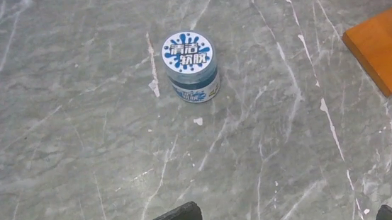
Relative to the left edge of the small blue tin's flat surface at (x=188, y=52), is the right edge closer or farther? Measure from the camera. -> Closer.
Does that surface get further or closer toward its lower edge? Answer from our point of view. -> Closer.
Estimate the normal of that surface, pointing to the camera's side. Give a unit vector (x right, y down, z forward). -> [-0.13, -0.42, -0.90]
